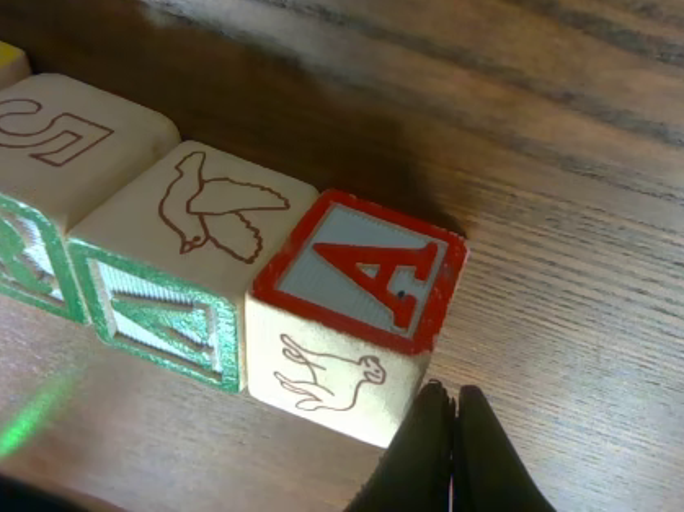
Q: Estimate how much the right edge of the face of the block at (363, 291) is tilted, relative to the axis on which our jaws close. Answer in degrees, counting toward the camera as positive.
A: -11
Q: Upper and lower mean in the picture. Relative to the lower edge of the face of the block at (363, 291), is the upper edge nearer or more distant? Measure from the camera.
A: More distant
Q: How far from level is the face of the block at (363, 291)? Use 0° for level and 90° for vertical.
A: 85 deg
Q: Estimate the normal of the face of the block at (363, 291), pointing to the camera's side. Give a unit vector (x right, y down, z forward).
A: (0.04, -0.63, -0.78)
